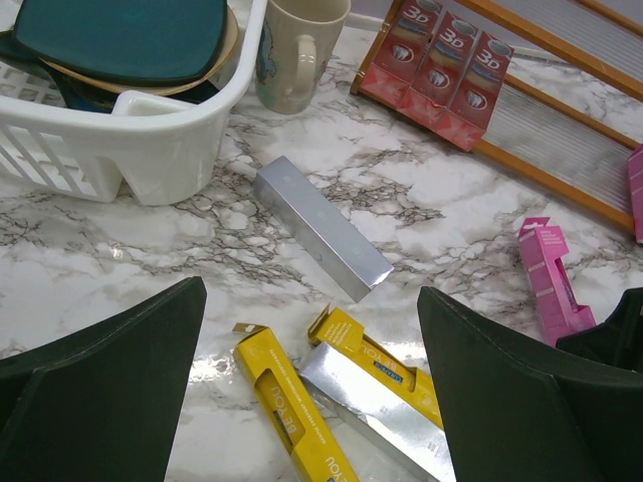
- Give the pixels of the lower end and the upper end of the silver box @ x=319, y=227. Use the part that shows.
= x=375, y=286 and x=262, y=167
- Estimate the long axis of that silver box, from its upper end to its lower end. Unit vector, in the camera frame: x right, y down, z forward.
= [0.68, 0.72, -0.15]
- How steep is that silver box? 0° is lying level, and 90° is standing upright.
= 0°
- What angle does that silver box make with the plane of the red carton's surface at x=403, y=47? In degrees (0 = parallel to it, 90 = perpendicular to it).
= 0°
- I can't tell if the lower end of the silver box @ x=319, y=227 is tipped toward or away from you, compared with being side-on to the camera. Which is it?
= Toward
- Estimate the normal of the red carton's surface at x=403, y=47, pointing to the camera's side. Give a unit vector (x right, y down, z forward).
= [0.23, -0.40, -0.89]
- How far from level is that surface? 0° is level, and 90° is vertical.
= 1°
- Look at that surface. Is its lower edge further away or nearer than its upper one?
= Nearer
